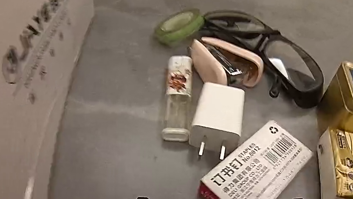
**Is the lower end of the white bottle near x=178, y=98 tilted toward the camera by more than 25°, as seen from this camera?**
yes

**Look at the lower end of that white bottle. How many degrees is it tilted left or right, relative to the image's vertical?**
left by 4°

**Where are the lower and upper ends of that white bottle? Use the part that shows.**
x=176, y=141 and x=181, y=55

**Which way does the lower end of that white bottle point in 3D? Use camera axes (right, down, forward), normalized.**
[-0.05, 0.82, -0.57]

